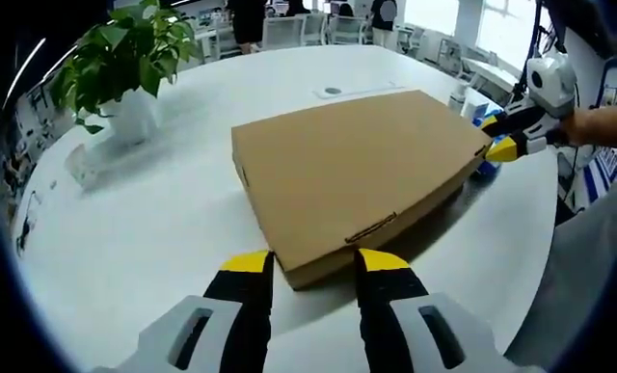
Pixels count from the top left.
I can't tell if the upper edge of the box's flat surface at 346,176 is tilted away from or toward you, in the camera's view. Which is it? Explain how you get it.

Normal (right, down, forward): x=-0.02, y=-0.64, z=-0.77
Result: Away from me

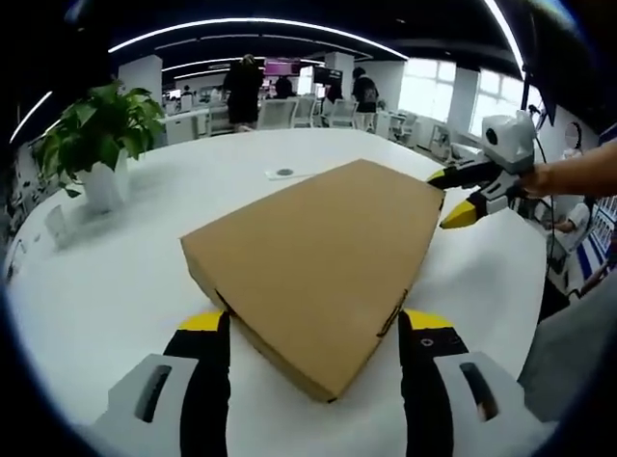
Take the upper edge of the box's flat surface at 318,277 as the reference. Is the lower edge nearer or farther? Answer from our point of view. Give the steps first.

Normal (right, down, forward): x=0.07, y=-0.77, z=-0.64
Result: Nearer

